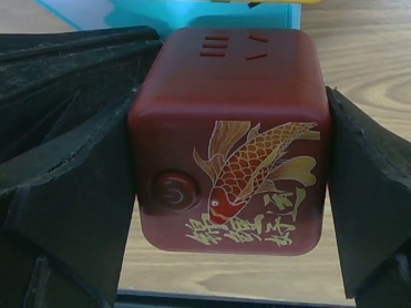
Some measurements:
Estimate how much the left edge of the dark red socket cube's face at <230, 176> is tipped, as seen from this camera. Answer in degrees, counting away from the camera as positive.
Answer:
5
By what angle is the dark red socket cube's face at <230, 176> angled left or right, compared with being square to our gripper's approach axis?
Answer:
2° left
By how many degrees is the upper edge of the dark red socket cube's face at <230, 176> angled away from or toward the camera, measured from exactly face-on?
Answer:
37° toward
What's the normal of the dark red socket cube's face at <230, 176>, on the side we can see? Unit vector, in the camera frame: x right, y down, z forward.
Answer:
x=-0.11, y=0.57, z=-0.82
